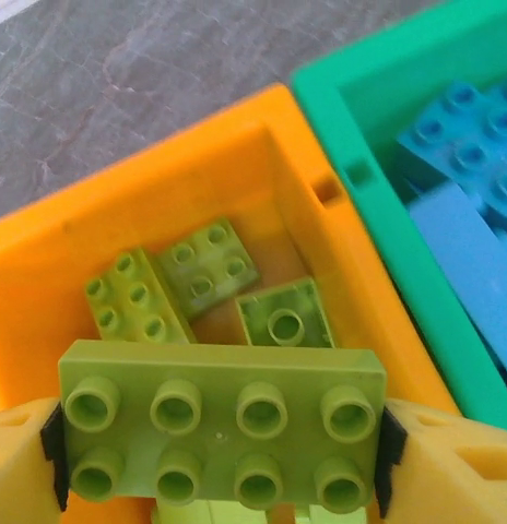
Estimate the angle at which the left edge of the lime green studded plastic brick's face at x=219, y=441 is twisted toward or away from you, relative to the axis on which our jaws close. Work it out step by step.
Normal (right, down, forward): (0.03, 0.17, -0.99)
Line between the fingertips: (1.00, 0.00, 0.07)
Result: 2 deg away from me

